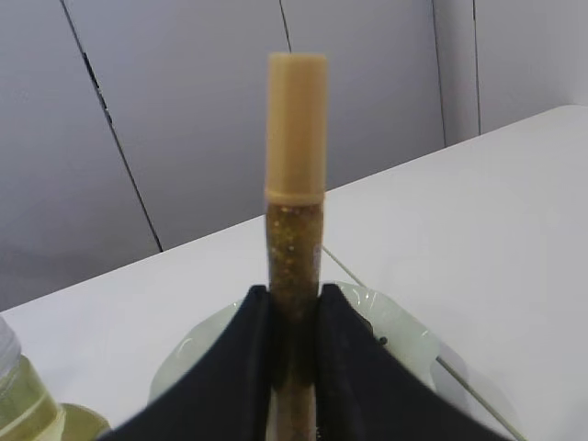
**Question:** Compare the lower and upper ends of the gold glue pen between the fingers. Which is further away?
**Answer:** The lower end.

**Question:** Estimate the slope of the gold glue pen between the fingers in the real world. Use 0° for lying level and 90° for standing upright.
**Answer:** 76 deg.

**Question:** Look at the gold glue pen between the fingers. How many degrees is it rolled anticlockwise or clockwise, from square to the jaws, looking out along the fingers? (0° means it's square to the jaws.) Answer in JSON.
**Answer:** {"direction": "none", "degrees": 0}

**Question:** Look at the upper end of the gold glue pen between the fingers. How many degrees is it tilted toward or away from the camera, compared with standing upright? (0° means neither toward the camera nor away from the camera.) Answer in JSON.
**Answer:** {"direction": "away", "degrees": 6}

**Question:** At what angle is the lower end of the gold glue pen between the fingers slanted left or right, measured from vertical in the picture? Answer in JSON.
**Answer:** {"direction": "none", "degrees": 0}

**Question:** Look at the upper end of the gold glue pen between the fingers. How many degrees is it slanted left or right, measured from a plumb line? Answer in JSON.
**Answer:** {"direction": "right", "degrees": 13}

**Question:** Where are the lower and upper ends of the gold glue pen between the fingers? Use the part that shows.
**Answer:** column 293, row 440 and column 295, row 54

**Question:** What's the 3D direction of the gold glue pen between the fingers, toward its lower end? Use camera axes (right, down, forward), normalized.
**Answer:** (0.00, 0.95, 0.32)

